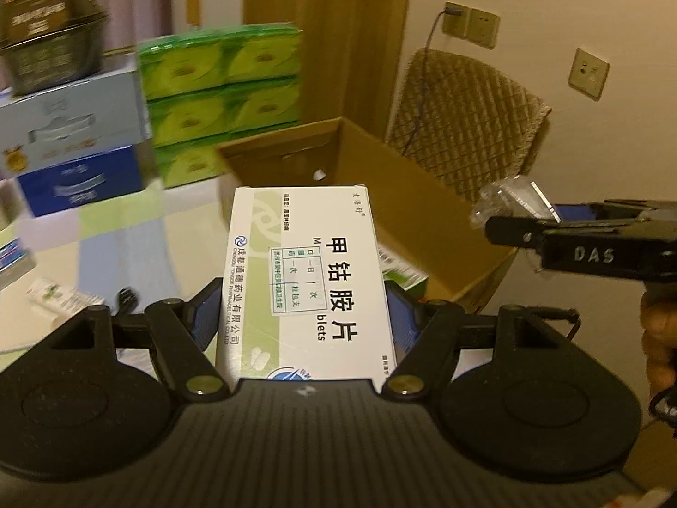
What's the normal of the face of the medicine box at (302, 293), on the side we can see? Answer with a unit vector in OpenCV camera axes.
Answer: x=0.09, y=-0.54, z=-0.84
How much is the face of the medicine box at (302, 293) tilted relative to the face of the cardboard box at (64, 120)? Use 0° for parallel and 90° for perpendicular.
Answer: 82 deg.
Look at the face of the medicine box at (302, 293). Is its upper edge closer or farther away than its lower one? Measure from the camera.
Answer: Farther away.
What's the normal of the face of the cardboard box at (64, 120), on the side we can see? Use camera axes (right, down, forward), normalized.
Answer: x=0.52, y=0.66, z=-0.54
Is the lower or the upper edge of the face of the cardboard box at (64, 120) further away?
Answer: The lower edge.
